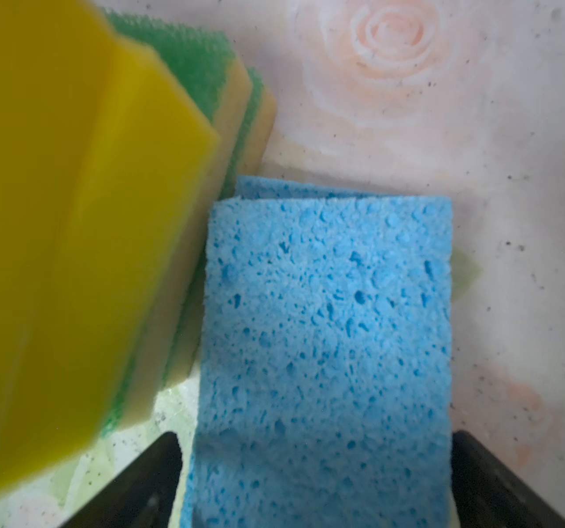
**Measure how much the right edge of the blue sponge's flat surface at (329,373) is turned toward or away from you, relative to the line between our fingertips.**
toward by 7 degrees

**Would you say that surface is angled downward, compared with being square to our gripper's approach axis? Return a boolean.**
false

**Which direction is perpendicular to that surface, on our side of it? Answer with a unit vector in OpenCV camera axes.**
x=-0.22, y=-0.12, z=-0.97

